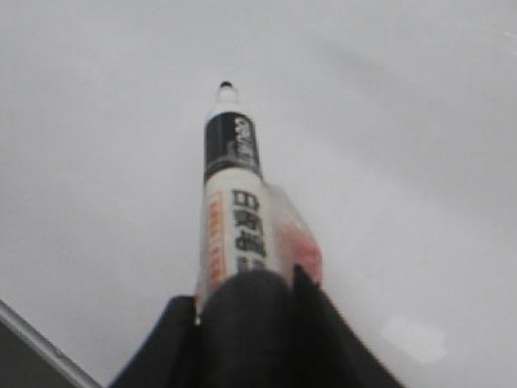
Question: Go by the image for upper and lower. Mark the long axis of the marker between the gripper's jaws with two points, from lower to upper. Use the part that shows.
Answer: (242,309) and (229,81)

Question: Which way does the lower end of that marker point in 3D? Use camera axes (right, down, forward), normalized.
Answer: [0.06, 0.62, -0.79]

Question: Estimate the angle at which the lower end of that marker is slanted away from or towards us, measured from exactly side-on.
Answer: 54° towards us.

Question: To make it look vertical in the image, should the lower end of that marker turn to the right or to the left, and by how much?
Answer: Turn it 3° to the left.

